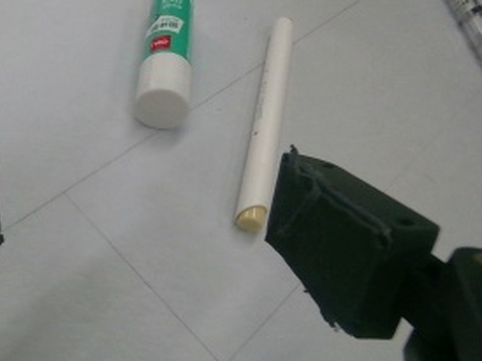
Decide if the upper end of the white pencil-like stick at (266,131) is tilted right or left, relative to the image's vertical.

right

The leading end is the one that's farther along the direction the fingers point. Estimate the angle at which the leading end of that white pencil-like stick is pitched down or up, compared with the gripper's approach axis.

41° up

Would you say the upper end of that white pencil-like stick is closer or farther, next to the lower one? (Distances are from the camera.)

farther

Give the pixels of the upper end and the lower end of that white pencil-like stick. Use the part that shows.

(284,18) and (249,231)

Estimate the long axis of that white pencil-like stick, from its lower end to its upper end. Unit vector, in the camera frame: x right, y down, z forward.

[0.13, -0.76, 0.63]

